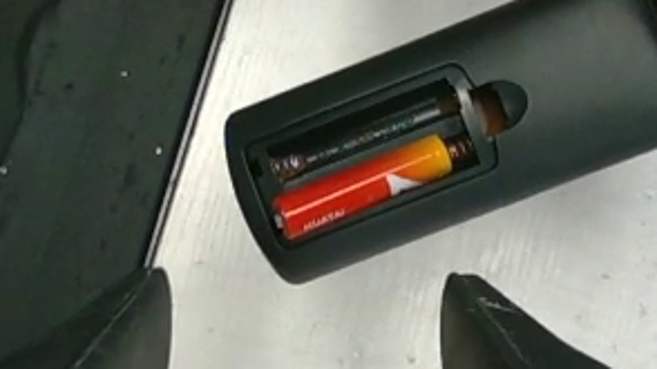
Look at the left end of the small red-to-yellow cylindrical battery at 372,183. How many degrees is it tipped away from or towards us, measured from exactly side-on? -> Towards us by 3°
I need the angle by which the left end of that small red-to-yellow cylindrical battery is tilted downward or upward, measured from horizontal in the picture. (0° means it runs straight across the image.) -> Downward by 23°
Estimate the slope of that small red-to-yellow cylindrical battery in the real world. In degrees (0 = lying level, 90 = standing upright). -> 5°
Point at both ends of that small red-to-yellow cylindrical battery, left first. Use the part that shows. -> 277,223 and 469,141
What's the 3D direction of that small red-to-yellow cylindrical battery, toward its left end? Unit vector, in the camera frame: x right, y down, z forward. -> x=-0.92, y=0.39, z=-0.01
